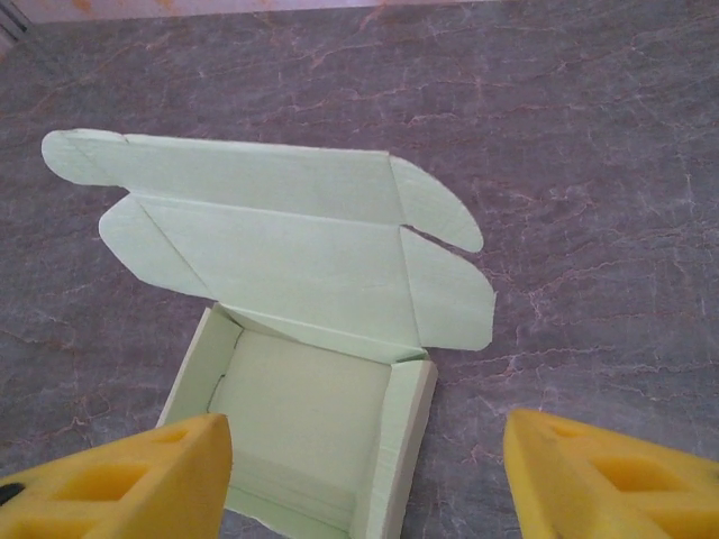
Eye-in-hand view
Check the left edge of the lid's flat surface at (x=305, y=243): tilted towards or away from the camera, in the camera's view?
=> Away from the camera
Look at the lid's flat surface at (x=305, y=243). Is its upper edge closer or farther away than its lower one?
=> Closer
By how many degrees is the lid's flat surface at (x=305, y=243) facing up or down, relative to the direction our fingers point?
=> Down by 30 deg
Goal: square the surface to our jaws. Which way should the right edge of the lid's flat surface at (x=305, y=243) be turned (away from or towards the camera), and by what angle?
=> Turn it away from the camera by 17 deg
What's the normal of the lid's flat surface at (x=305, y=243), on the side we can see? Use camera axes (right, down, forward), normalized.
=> (-0.31, 0.79, -0.53)
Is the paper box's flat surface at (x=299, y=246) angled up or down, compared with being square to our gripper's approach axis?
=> Down
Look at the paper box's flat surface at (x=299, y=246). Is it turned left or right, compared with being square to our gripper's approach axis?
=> Left
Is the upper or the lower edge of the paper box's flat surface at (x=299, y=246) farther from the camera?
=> The lower edge
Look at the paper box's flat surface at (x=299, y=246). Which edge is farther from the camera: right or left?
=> The left edge
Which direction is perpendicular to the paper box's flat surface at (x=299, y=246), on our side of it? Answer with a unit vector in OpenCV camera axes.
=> (-0.30, 0.80, -0.53)
